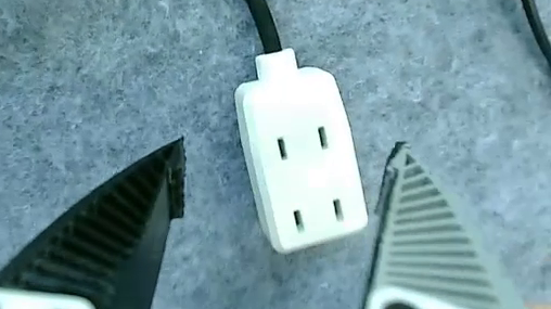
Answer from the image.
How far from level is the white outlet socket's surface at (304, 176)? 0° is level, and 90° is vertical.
5°
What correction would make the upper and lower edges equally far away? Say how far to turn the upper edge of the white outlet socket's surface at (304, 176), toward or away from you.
turn it 16° away from me
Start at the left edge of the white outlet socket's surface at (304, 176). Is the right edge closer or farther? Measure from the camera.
farther
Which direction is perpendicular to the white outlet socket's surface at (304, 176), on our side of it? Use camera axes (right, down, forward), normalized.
x=0.23, y=0.23, z=-0.95
